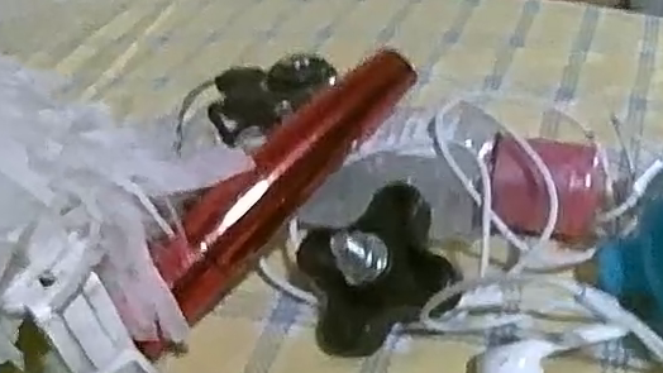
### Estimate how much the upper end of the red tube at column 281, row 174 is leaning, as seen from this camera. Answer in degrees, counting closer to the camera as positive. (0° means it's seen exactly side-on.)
-15

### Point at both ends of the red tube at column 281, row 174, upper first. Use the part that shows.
column 403, row 55 and column 166, row 300

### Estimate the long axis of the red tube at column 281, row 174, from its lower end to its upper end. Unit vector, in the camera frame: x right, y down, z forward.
[0.66, -0.70, 0.27]

